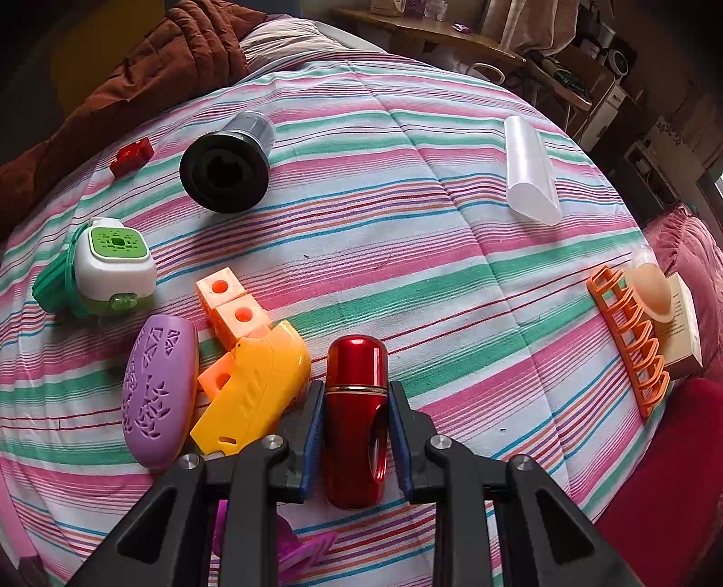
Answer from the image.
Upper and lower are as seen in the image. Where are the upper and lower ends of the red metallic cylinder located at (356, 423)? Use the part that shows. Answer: (361, 334) and (352, 510)
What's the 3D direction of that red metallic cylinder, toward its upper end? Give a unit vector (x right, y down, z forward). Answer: x=0.04, y=-0.93, z=0.36
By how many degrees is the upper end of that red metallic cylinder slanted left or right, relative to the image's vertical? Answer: 3 deg right
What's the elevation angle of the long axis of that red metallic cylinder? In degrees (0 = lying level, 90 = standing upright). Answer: 4 deg
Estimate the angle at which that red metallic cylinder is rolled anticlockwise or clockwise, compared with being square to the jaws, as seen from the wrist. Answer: 3 deg clockwise
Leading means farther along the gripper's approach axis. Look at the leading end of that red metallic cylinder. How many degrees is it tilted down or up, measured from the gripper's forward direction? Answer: 59 deg up
